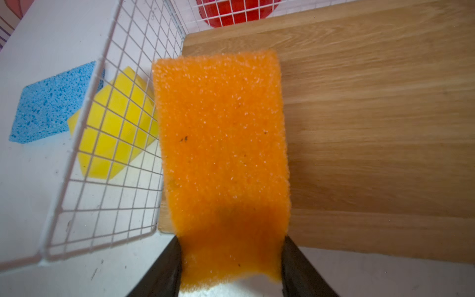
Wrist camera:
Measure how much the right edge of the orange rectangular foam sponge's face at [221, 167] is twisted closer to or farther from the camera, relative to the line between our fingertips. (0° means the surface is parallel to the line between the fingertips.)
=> 0°
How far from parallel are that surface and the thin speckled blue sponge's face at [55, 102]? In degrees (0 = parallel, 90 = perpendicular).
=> 20°
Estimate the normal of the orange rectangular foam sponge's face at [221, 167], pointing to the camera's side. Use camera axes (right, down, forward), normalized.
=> (0.06, -0.01, -1.00)
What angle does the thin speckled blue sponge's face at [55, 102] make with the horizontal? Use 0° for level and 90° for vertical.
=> 1°
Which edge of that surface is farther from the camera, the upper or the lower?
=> the upper edge
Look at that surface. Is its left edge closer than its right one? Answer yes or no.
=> no
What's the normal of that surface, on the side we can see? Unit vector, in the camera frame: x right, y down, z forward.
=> (-0.16, -0.27, -0.95)
